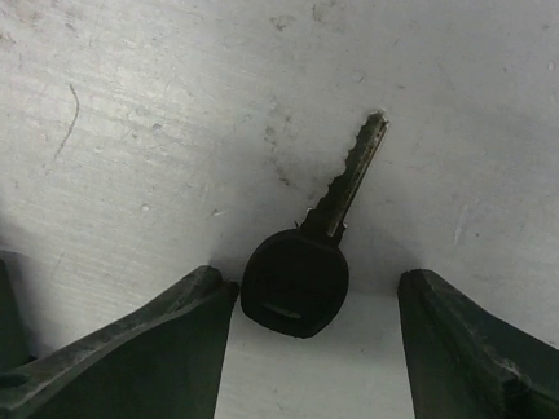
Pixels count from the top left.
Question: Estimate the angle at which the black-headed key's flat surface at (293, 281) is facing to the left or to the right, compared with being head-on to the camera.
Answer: 1 deg left

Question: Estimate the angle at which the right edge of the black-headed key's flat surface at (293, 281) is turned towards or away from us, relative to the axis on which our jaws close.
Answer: 2 deg away

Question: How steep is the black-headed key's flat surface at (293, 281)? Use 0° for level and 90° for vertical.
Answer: 18 deg

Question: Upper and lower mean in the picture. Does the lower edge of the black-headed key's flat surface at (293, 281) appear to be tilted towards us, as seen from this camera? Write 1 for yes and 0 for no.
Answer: 0

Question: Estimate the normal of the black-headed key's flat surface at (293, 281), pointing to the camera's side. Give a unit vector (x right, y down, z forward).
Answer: (-0.04, 0.11, -0.99)

